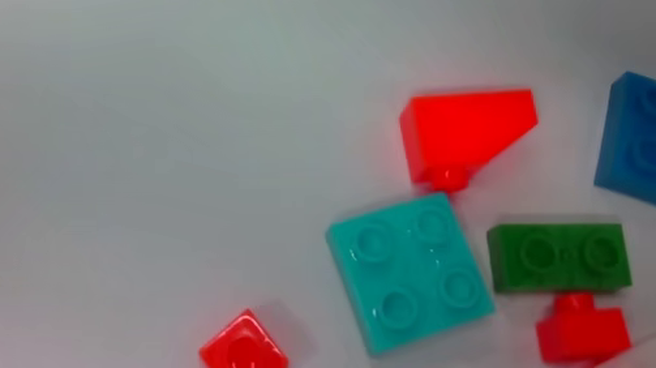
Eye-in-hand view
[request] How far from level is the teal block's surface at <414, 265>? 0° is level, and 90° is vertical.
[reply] 2 degrees.
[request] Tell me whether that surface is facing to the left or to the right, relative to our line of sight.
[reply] Right.
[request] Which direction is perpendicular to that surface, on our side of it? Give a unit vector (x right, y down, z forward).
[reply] [0.13, -0.24, -0.96]
